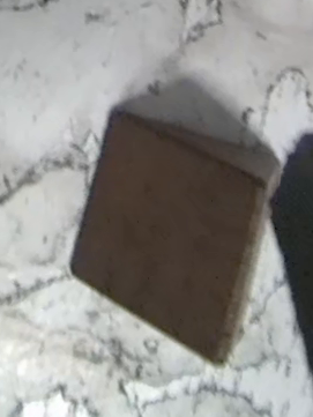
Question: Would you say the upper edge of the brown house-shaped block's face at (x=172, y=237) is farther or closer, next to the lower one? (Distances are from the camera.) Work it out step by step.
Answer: Normal (right, down, forward): [-0.21, 0.19, -0.96]
Result: closer

